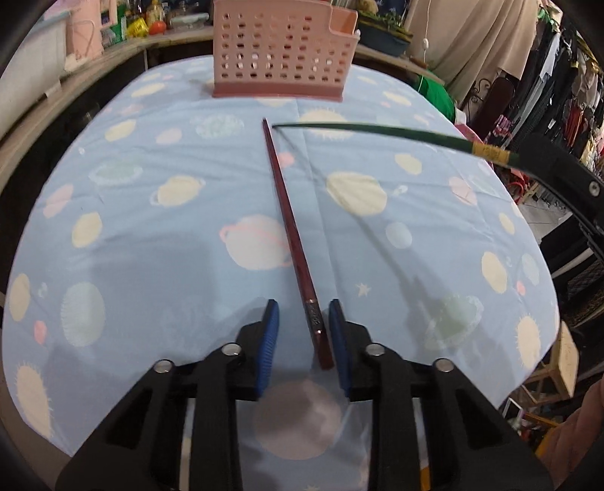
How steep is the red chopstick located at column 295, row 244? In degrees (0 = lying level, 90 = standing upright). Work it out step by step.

Ends: lower column 328, row 369; upper column 263, row 118
Axis, upper to lower (right, down, forward): x=0.23, y=0.84, z=-0.48
Up: x=0.16, y=-0.50, z=-0.85
Result: 1 degree

